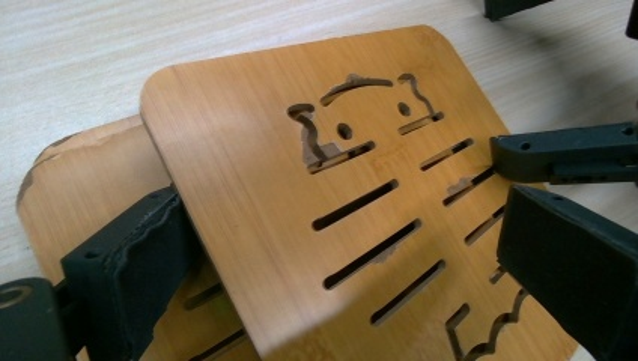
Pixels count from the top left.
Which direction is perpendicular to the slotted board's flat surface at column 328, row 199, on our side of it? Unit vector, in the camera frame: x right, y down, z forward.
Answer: x=0.40, y=-0.32, z=-0.86
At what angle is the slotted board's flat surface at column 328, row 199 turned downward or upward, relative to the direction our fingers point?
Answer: upward by 39 degrees
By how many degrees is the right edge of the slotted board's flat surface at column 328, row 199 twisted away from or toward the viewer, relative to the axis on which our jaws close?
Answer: away from the viewer by 23 degrees
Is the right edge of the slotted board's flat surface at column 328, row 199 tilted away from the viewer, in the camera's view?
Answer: yep
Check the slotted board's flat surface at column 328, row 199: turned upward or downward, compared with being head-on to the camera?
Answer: upward
